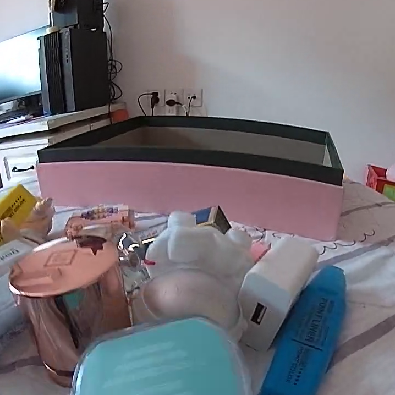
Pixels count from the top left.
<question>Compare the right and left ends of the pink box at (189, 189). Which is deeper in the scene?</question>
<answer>Left</answer>
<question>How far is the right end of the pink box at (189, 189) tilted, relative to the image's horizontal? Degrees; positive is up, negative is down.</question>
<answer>-7</answer>
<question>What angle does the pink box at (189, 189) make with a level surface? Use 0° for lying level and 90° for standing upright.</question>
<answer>1°</answer>
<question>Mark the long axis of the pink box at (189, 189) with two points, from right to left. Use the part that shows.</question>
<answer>(341, 216) and (35, 181)</answer>
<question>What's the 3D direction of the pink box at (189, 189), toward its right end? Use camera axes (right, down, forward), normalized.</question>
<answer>[0.95, 0.12, -0.28]</answer>
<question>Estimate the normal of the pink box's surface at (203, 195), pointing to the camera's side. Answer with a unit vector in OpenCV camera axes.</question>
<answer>[-0.30, 0.29, -0.91]</answer>
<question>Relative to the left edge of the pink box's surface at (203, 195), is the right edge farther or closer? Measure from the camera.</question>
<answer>Closer</answer>
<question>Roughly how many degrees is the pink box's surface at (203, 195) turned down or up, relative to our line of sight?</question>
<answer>Down by 17°</answer>
